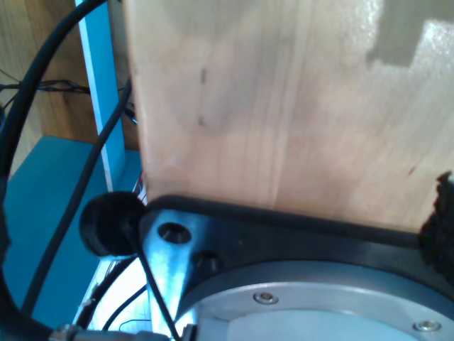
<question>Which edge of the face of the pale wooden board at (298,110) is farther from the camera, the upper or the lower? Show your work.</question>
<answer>Normal (right, down, forward): (-0.16, 0.67, -0.73)
Result: Lower</answer>
